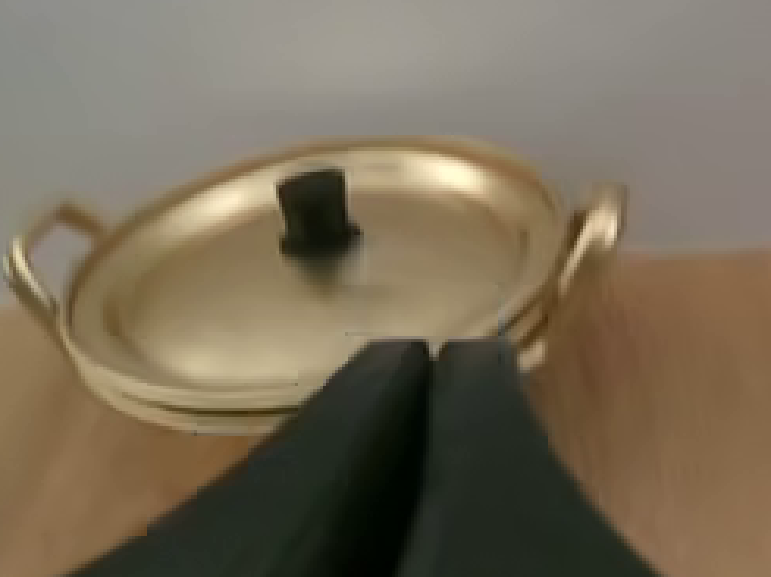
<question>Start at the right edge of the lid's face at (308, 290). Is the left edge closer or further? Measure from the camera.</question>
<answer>further</answer>
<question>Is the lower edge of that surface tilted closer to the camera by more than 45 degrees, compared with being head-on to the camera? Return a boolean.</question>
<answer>true</answer>
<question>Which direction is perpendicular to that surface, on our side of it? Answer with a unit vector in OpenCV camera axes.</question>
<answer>x=-0.16, y=-0.83, z=-0.53</answer>
